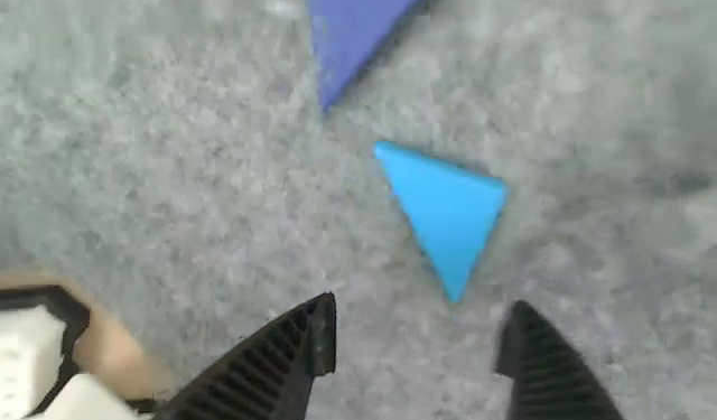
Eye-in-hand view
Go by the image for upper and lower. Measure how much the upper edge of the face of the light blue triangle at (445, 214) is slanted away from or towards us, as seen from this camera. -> Towards by 21 deg
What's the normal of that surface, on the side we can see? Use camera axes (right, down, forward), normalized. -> (-0.02, 0.35, -0.94)
